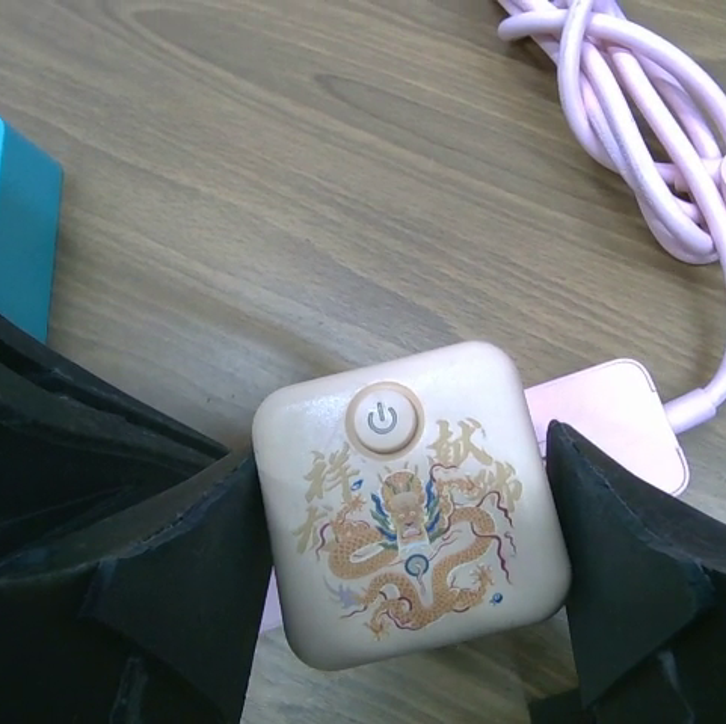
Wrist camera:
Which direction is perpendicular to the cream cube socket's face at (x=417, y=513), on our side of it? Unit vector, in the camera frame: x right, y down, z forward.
x=-0.10, y=-0.16, z=-0.98
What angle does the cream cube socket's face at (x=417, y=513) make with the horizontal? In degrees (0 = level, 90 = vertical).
8°
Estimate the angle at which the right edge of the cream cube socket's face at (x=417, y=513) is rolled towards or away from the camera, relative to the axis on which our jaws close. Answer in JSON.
{"direction": "away", "degrees": 2}
